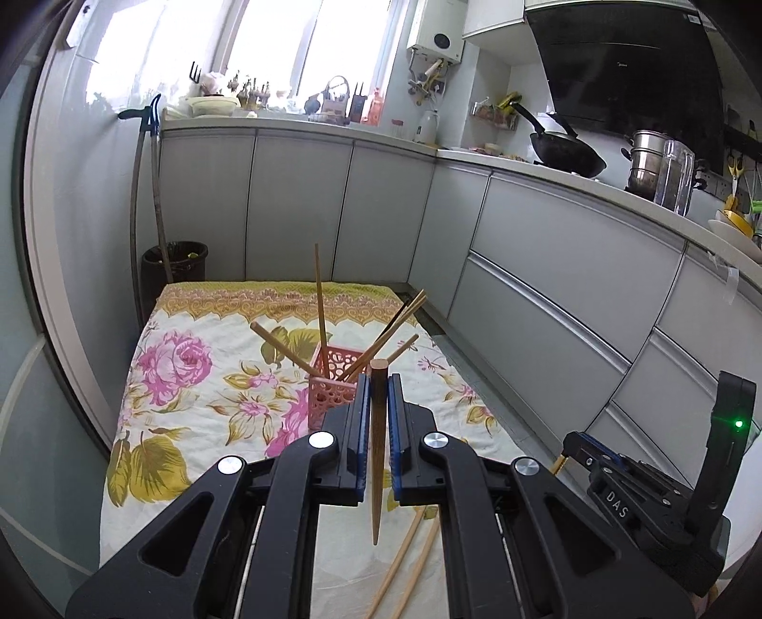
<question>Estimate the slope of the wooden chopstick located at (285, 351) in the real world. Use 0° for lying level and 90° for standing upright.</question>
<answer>50 degrees.</answer>
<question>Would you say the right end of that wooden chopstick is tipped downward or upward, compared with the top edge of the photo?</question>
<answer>Down.</answer>
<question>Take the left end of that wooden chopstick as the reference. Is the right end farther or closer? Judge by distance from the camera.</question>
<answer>Farther.</answer>
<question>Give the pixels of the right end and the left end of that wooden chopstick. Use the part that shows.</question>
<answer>(320, 378) and (251, 322)</answer>
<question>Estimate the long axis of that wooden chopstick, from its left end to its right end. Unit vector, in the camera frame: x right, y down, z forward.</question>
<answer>(0.32, 0.54, 0.78)</answer>
